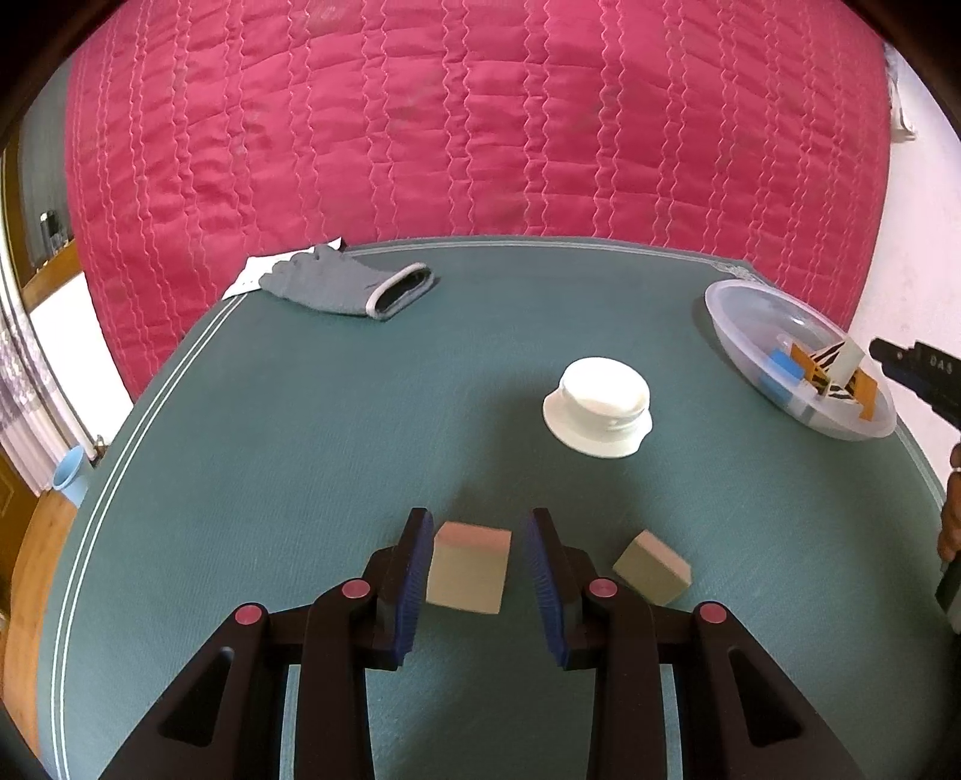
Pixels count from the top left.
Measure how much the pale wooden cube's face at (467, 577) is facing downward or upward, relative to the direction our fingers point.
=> 2 degrees downward
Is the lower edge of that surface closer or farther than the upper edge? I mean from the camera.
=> farther
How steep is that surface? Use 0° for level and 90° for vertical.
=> 62 degrees
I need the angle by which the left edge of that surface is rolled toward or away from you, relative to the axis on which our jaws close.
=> 6 degrees away from me
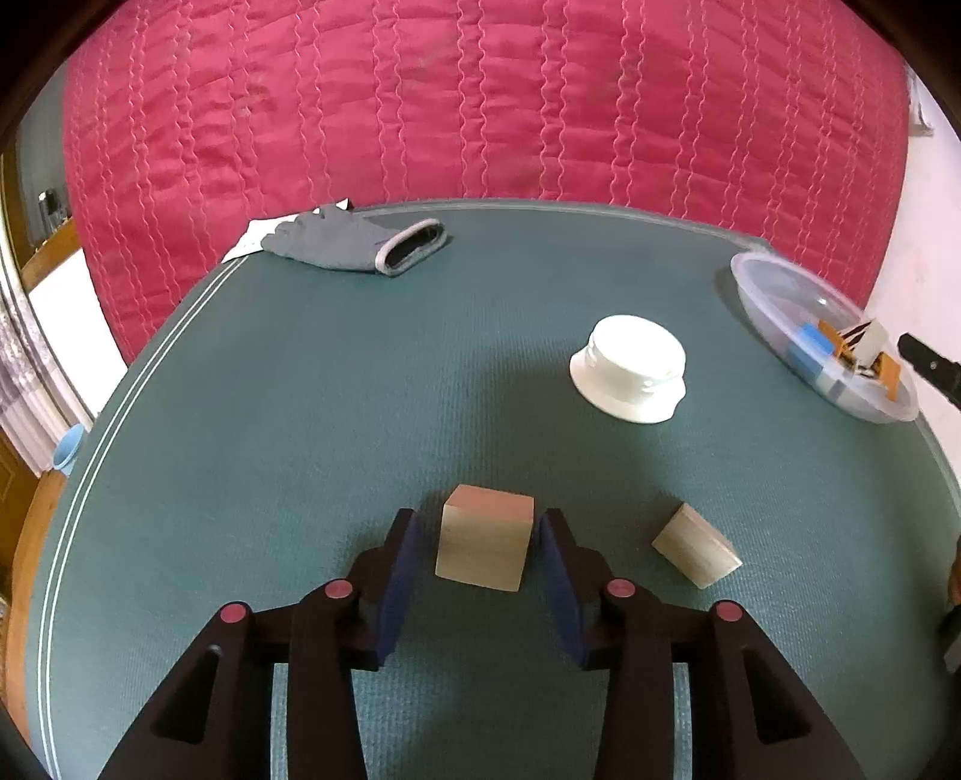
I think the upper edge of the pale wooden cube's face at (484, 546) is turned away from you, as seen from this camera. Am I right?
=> no
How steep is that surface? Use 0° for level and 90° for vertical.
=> 53 degrees
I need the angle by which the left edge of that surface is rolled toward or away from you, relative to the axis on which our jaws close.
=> 11 degrees away from me
